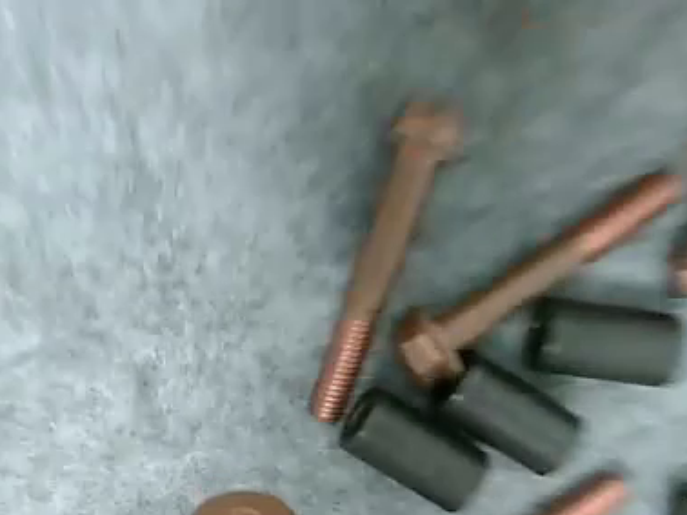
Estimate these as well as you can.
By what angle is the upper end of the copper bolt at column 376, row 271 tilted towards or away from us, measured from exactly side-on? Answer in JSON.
{"direction": "towards", "degrees": 7}
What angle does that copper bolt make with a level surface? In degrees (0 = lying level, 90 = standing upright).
5 deg
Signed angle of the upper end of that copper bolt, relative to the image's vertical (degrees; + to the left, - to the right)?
-20
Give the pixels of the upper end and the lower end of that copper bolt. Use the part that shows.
column 436, row 106 and column 321, row 420
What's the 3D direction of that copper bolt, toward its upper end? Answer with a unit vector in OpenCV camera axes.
[0.33, -0.94, -0.12]
